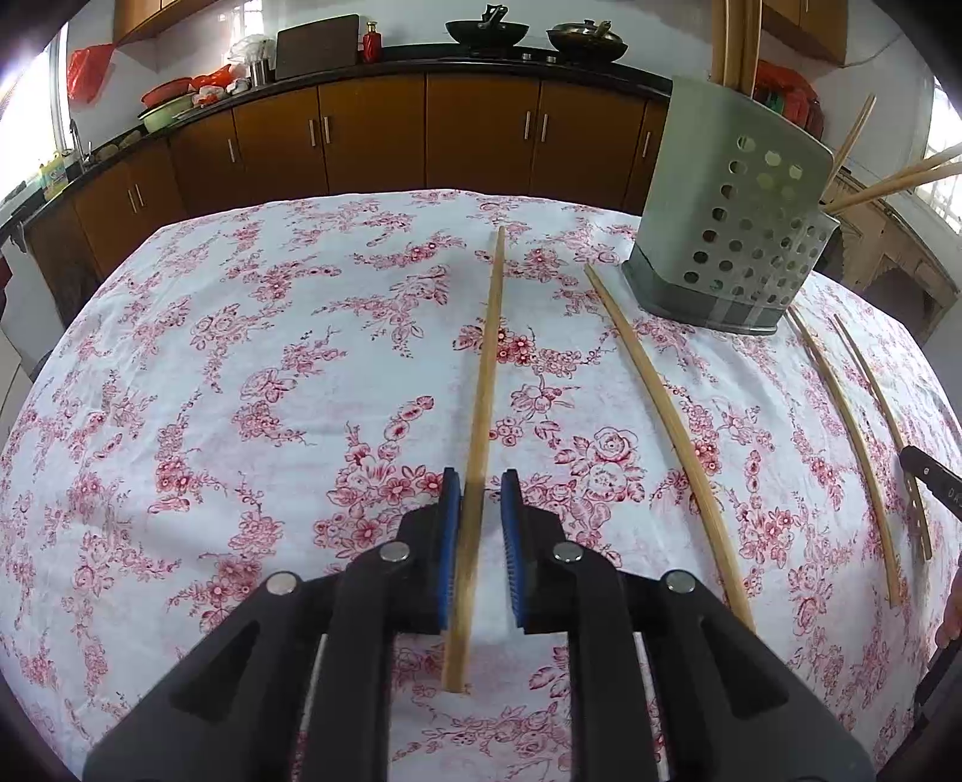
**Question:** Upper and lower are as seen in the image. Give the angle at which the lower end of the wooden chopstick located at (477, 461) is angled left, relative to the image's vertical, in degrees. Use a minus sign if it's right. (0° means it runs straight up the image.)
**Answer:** 6

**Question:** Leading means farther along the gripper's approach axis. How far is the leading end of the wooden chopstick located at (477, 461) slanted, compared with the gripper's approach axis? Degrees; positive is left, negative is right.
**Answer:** -7

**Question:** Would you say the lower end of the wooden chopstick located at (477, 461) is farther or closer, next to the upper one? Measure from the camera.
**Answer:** Closer

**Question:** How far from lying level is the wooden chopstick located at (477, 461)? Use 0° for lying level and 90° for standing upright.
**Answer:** 0°

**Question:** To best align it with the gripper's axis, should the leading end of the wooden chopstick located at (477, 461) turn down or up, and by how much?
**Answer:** Turn it down by 36°

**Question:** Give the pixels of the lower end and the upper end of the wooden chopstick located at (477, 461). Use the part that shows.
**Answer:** (451, 691) and (502, 227)

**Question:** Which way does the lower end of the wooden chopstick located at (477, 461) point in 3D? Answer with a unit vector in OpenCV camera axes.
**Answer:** x=-0.09, y=0.77, z=-0.63

